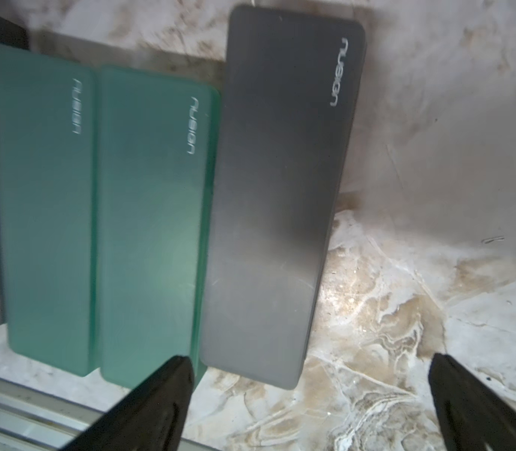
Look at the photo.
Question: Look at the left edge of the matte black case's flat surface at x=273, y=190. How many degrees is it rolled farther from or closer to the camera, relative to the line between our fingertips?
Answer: farther from the camera by 7 degrees

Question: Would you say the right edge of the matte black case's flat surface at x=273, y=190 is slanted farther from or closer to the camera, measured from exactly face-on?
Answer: closer to the camera

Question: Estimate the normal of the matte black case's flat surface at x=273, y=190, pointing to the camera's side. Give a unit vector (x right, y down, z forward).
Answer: (-0.33, 0.22, -0.92)

